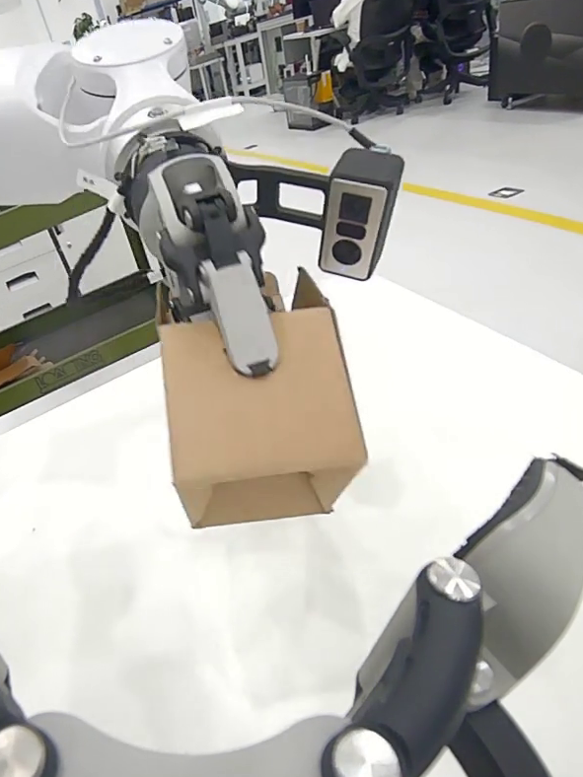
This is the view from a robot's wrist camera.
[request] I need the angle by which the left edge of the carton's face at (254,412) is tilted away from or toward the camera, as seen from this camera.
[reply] Toward the camera by 3 degrees.
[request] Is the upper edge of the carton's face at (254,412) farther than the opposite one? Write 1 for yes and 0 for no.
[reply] 1
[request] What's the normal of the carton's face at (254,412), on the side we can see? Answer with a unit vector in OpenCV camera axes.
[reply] x=0.11, y=-0.48, z=-0.87
